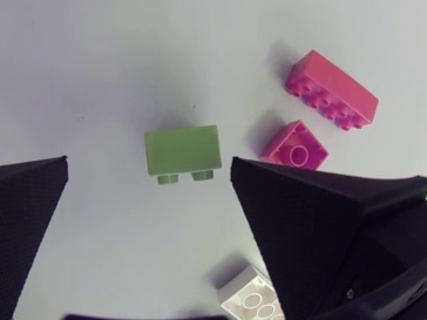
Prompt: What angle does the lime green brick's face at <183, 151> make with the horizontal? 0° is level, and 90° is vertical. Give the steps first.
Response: Normal (right, down, forward): x=0.13, y=0.03, z=-0.99
Up: x=0.12, y=0.03, z=-0.99
Result: 1 degree

